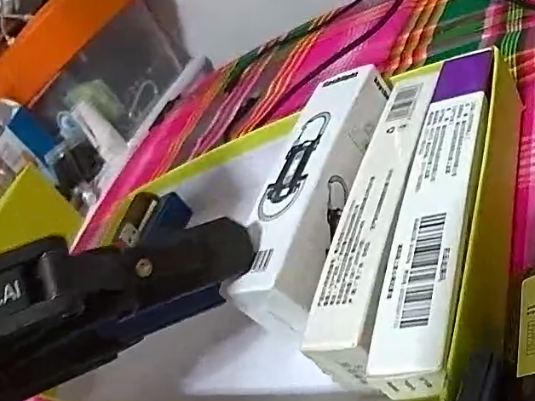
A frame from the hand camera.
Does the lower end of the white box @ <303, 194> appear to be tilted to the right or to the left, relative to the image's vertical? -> Left
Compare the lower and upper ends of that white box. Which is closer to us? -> Lower
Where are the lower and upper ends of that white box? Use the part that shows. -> <262, 333> and <357, 60>
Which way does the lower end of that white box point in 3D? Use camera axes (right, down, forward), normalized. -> x=-0.30, y=0.75, z=-0.59
